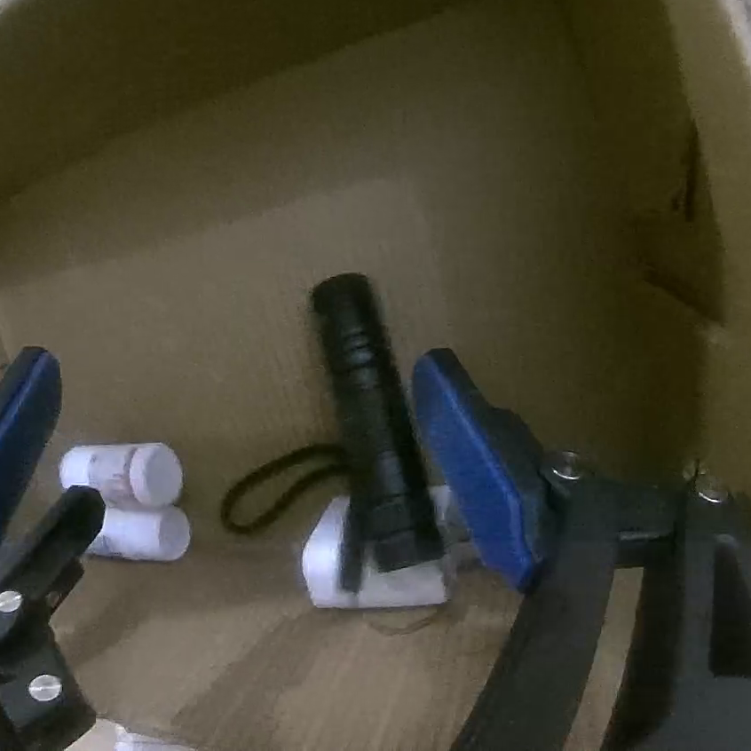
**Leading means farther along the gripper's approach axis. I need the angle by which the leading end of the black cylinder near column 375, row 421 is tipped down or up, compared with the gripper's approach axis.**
42° up

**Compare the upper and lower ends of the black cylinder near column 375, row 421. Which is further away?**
Upper

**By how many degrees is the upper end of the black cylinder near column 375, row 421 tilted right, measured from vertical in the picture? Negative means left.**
-13

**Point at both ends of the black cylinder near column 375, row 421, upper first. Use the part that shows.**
column 339, row 275 and column 407, row 567

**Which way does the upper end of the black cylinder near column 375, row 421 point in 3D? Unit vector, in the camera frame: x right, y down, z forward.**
(-0.25, -0.95, 0.22)

